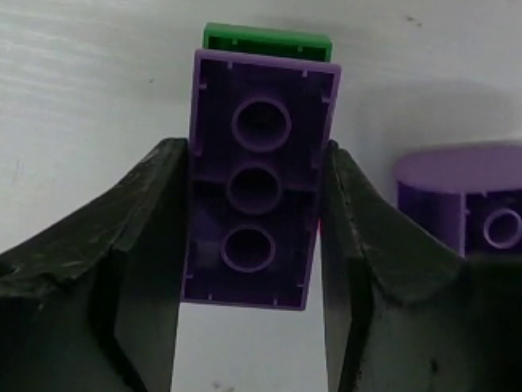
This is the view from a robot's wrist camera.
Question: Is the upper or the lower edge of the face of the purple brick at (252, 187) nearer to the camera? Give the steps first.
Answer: Normal (right, down, forward): (-0.01, 0.44, -0.90)
Result: upper

